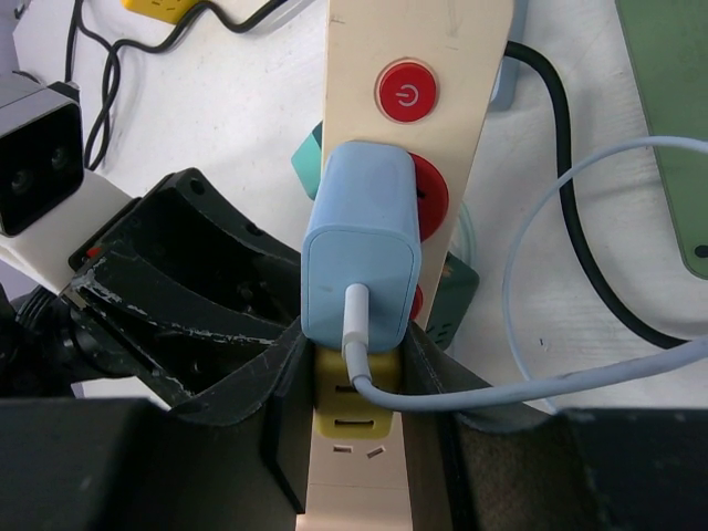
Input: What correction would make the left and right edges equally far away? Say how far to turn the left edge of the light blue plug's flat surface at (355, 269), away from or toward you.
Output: Turn it 2 degrees toward me
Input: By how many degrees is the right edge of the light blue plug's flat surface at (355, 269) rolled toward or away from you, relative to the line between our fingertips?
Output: 1 degree toward
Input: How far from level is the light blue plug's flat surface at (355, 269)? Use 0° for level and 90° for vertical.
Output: 43 degrees
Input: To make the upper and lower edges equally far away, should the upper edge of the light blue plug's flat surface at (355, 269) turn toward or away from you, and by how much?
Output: Turn it 32 degrees away from me
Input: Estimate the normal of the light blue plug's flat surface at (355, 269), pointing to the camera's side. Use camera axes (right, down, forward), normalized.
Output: (-0.03, 0.53, -0.85)
